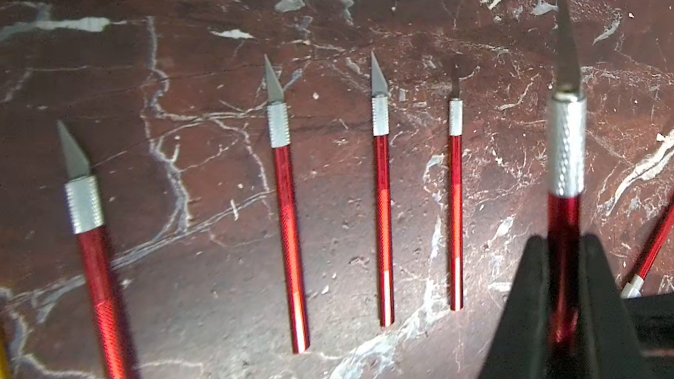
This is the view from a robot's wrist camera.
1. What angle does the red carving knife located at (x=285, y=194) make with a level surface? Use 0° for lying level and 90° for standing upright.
1 degree.
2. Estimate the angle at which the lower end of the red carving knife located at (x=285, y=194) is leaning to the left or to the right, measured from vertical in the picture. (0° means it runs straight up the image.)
6 degrees right.
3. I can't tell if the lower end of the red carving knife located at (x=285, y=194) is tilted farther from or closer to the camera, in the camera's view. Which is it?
Farther.
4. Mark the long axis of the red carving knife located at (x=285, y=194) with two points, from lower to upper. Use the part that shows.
(x=302, y=352) and (x=271, y=56)
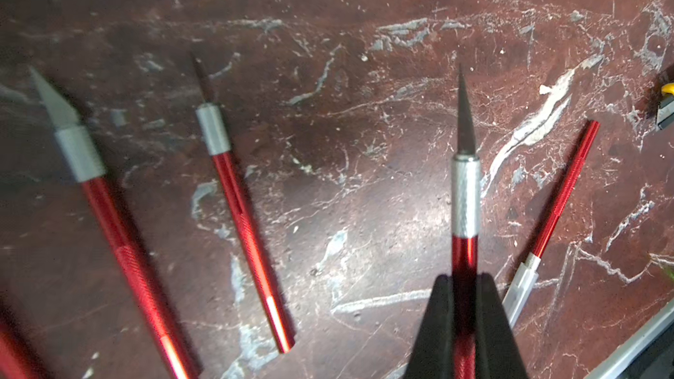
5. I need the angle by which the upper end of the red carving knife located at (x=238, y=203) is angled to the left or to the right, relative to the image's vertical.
18 degrees left.
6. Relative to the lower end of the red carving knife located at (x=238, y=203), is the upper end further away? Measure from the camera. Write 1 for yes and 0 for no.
0
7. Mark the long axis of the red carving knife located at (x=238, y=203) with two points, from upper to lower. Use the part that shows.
(x=190, y=57) and (x=288, y=352)
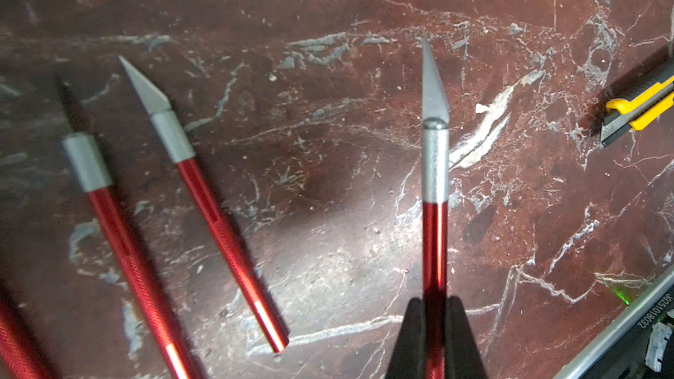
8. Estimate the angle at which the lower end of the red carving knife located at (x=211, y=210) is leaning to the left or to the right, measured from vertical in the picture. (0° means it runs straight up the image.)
27 degrees right.
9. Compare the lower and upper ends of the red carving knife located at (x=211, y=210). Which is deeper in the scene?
Lower.
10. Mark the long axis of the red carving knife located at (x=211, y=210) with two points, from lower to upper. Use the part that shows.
(x=283, y=350) and (x=131, y=55)
